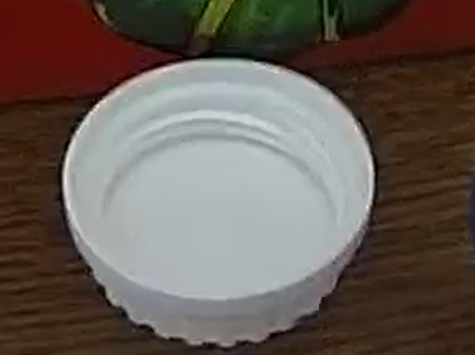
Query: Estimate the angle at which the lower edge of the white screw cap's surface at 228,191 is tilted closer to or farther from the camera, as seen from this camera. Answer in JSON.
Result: {"direction": "closer", "degrees": 33}
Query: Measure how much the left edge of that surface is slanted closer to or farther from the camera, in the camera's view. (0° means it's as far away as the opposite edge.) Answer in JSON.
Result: {"direction": "closer", "degrees": 1}
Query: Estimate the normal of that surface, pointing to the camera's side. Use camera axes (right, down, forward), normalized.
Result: [0.02, -0.55, -0.83]
